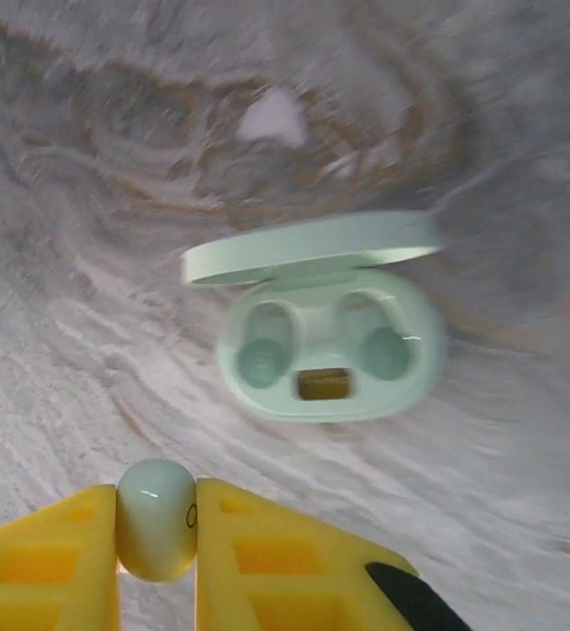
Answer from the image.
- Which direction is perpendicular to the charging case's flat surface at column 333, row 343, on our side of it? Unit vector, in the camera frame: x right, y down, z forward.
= (-0.20, -0.05, -0.98)
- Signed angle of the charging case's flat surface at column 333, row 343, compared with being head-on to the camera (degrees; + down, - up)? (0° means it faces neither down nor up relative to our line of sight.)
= 0
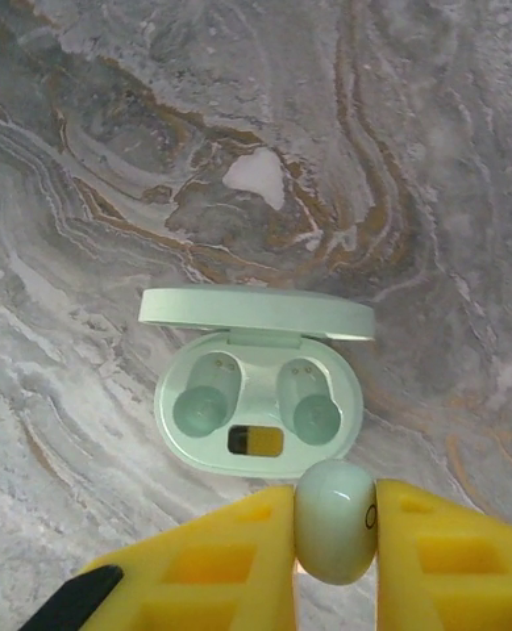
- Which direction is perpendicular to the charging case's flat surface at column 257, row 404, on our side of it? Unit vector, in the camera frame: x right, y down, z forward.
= (-0.12, -0.14, -0.98)
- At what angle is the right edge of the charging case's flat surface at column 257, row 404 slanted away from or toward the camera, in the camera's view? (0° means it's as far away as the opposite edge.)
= 7 degrees toward.
